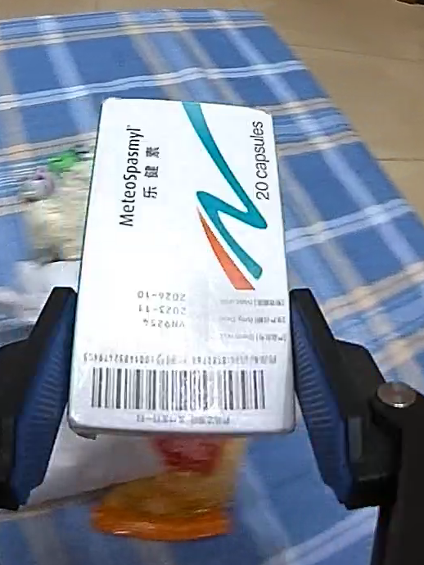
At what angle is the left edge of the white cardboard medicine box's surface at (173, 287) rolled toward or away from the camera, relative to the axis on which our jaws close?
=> 5 deg toward.
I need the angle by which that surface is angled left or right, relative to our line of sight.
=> 5 deg right.
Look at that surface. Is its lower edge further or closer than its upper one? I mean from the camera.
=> Closer.
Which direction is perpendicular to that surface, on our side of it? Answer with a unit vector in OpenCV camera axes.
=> x=0.15, y=-0.34, z=-0.93
